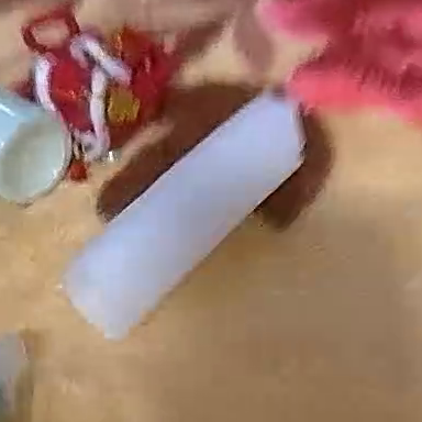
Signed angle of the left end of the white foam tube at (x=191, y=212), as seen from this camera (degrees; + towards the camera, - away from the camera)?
32
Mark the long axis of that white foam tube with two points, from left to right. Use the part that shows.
(x=80, y=311) and (x=299, y=113)
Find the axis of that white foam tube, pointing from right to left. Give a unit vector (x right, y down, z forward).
(-0.63, 0.57, -0.52)
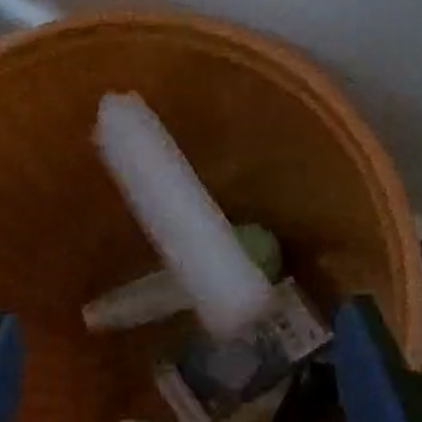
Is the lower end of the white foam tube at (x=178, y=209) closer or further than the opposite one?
closer
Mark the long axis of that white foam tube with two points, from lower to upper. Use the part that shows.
(x=250, y=324) and (x=107, y=94)
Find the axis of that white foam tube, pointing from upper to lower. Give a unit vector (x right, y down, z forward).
(0.52, 0.81, -0.27)
